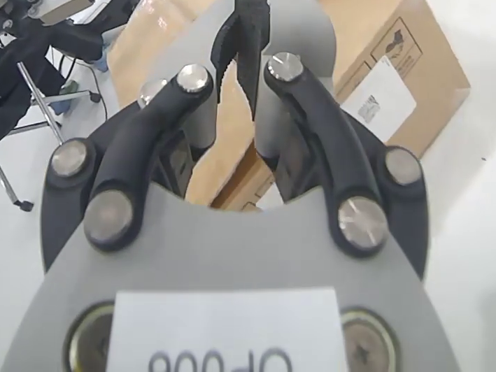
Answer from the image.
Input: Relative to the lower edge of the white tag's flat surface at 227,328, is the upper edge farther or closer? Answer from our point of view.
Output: Farther.
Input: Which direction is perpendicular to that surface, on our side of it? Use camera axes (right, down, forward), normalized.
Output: (0.02, -0.46, -0.89)
